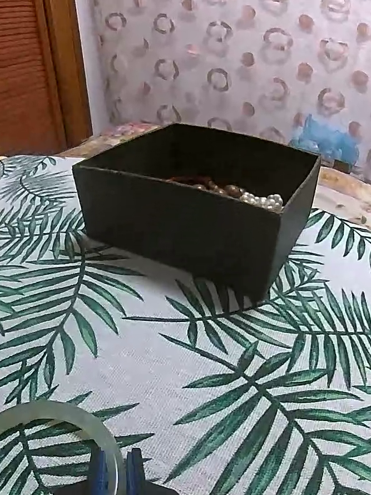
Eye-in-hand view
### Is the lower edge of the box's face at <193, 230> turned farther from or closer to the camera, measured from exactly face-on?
farther

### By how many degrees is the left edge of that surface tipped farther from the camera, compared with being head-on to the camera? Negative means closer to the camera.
32

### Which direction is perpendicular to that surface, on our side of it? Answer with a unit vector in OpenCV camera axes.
(-0.49, 0.50, -0.72)

